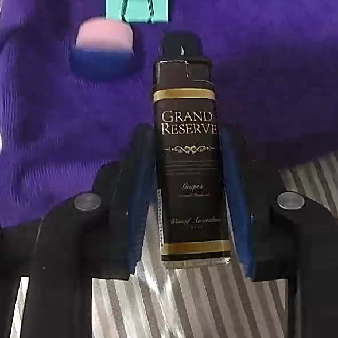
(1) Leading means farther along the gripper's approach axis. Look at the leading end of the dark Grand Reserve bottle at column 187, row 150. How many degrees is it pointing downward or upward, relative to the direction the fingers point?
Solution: 44° up.
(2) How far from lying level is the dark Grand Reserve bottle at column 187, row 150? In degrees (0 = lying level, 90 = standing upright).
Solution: 5°.
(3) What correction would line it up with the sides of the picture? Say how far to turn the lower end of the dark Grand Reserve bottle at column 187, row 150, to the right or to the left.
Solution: Turn it 4° left.
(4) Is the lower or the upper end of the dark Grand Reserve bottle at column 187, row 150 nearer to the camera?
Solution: Lower.
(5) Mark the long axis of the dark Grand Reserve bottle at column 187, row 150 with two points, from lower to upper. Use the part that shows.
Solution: column 195, row 266 and column 179, row 32
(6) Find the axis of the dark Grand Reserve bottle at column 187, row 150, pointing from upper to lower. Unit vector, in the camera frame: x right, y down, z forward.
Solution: (0.05, 0.98, -0.19)
